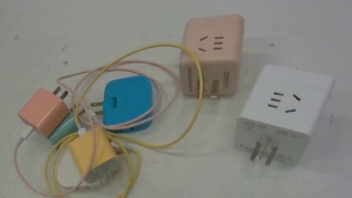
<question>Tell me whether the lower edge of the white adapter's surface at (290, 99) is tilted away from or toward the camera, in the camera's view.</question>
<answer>Toward</answer>
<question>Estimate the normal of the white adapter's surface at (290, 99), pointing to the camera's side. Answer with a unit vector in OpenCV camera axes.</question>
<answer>(-0.11, -0.59, -0.80)</answer>
